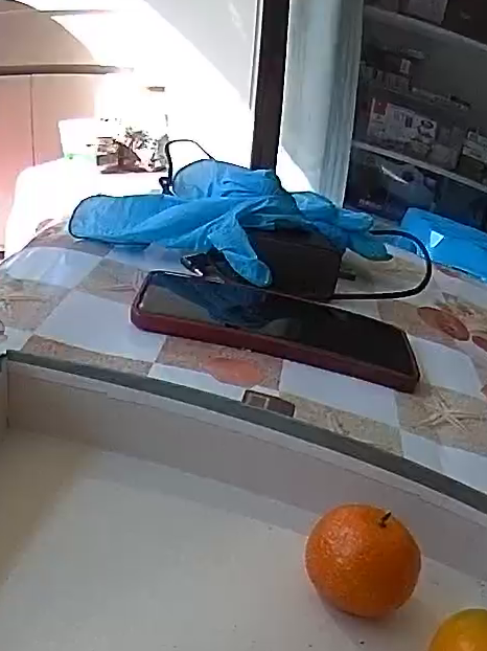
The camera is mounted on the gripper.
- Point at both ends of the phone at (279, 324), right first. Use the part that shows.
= (422, 367) and (133, 295)
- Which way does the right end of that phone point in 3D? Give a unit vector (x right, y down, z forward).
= (0.98, 0.20, 0.01)
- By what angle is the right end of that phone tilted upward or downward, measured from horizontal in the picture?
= down by 14 deg
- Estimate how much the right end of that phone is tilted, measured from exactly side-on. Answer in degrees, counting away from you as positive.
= 4
